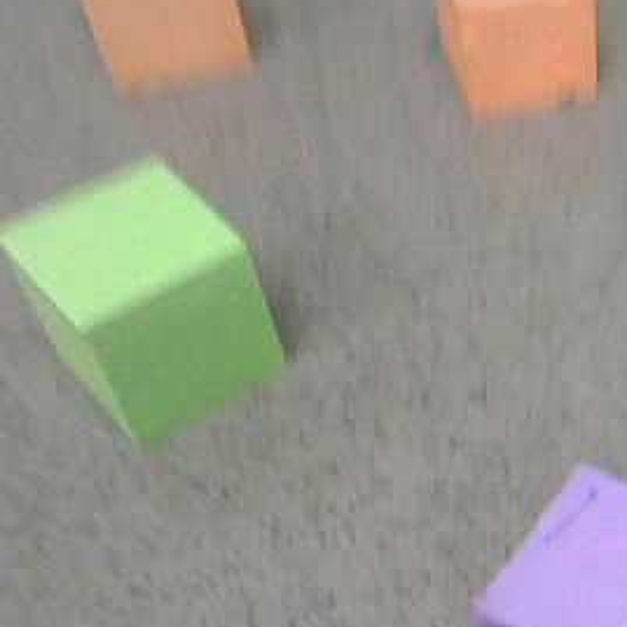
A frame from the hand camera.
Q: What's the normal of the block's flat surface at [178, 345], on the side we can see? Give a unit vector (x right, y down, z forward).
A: x=0.52, y=0.52, z=-0.68
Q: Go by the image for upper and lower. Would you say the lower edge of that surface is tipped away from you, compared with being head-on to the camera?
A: Yes
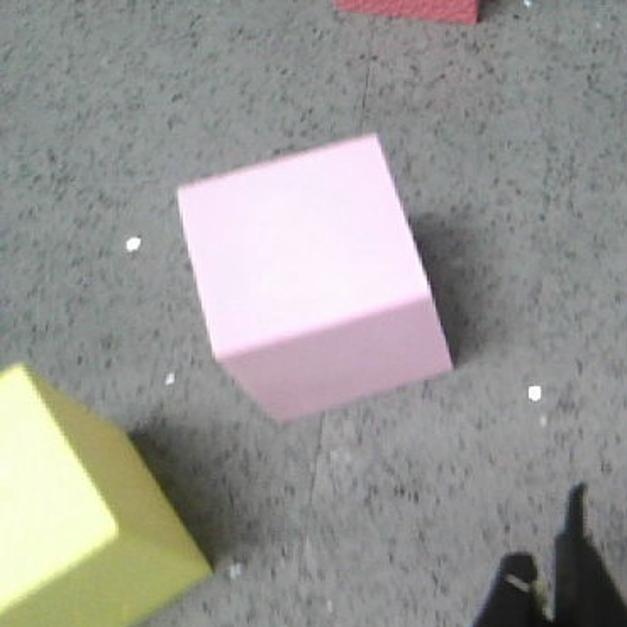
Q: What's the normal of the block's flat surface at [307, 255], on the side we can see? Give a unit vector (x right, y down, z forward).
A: x=-0.23, y=-0.44, z=-0.87
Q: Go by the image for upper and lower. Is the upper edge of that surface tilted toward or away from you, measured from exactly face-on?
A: Away
